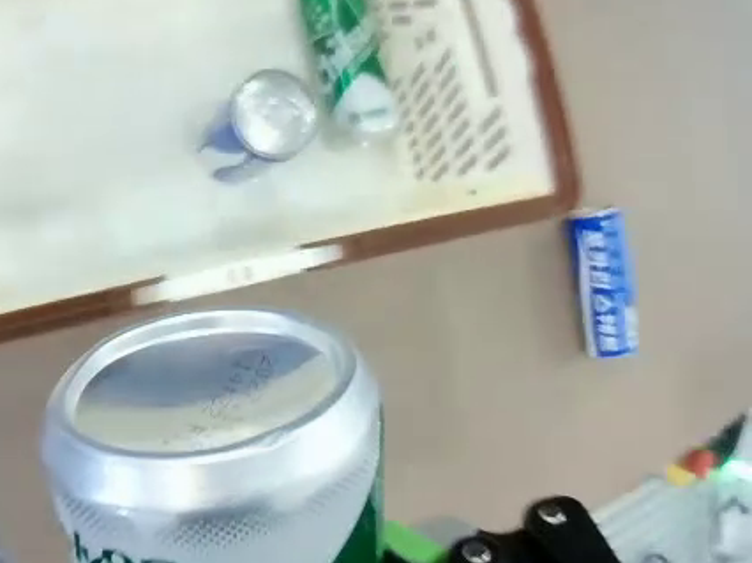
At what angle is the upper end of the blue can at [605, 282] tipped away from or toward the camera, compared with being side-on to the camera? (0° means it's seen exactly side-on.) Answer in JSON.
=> {"direction": "toward", "degrees": 10}
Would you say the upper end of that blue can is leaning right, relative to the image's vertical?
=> No.
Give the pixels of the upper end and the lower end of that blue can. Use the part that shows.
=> [592, 208] and [614, 357]
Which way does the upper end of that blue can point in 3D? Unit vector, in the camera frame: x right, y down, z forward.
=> (-0.20, -0.97, -0.11)
